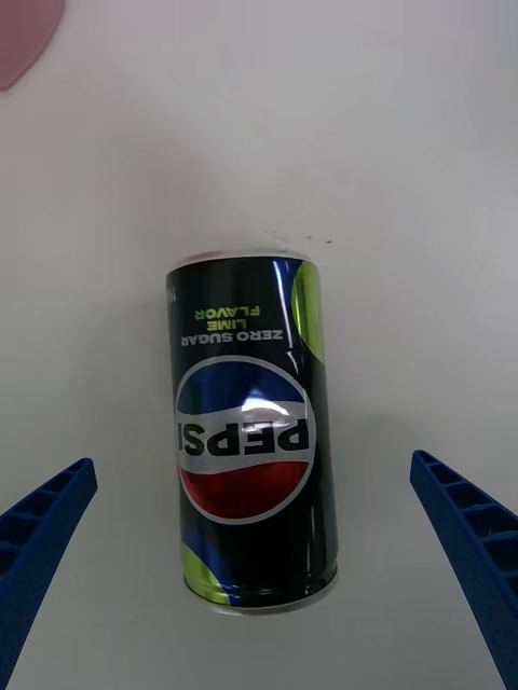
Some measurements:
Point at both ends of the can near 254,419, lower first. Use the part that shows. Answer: 261,610 and 248,251
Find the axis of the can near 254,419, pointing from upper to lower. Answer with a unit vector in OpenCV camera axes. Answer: x=0.04, y=1.00, z=-0.04
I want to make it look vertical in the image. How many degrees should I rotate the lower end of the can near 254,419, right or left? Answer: turn it 2° left
